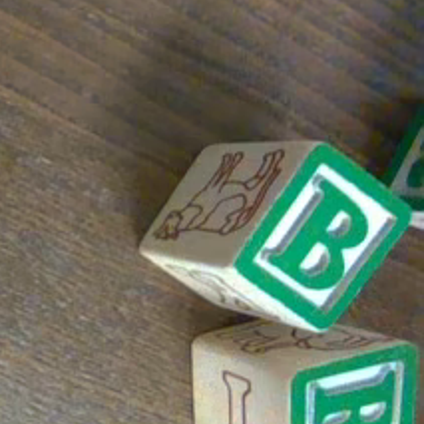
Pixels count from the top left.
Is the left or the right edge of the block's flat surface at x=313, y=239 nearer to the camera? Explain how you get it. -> Normal (right, down, forward): x=0.61, y=0.10, z=-0.79
Result: The left edge
